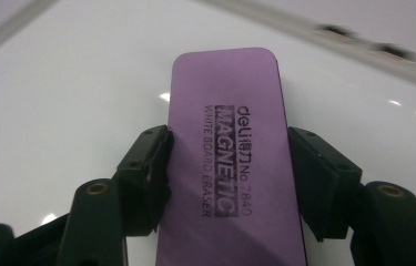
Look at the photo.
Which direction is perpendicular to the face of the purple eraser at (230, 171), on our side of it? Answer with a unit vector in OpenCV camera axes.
[-0.09, -0.37, -0.92]
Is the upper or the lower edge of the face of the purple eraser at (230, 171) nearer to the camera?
lower
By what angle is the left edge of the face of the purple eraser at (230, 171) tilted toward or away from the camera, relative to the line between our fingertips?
7° away
